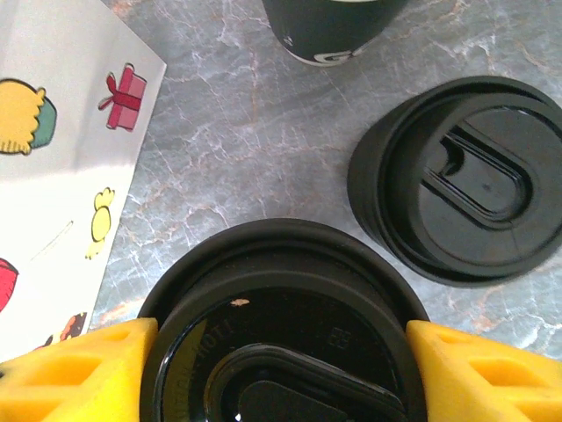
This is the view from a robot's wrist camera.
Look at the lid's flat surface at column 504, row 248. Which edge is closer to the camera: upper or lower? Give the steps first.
Normal (right, down, forward): x=-0.03, y=0.11, z=-0.99
Result: Upper.
